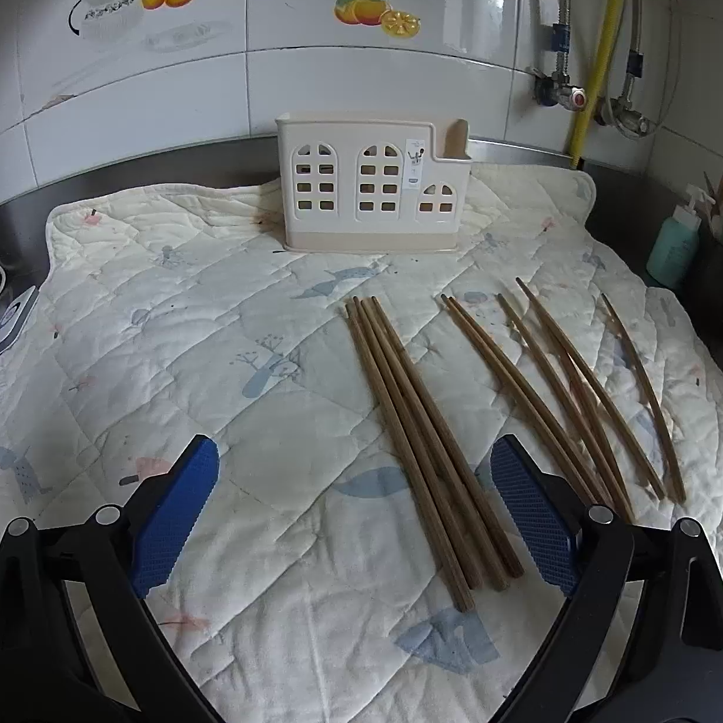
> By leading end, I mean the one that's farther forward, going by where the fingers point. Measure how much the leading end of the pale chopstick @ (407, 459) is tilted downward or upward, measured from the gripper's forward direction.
Up by 28 degrees.
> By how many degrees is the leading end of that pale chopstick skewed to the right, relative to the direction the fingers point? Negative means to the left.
-17
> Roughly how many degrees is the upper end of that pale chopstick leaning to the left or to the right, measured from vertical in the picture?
Left by 22 degrees.
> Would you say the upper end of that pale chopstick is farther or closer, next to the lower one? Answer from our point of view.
Farther.
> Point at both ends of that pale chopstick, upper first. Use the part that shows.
(345, 305) and (468, 611)
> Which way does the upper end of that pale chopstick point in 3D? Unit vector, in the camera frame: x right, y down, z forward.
[-0.27, -0.71, 0.65]
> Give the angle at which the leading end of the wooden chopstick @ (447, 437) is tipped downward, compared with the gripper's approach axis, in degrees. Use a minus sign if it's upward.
-28
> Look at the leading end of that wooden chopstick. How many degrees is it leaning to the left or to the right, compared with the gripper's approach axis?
Left by 19 degrees.
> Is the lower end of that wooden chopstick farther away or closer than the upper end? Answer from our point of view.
Closer.
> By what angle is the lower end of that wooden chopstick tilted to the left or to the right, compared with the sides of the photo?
Right by 28 degrees.
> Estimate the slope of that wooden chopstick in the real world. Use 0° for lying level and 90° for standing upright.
0 degrees.
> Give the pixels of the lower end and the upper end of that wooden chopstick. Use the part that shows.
(518, 577) and (371, 298)
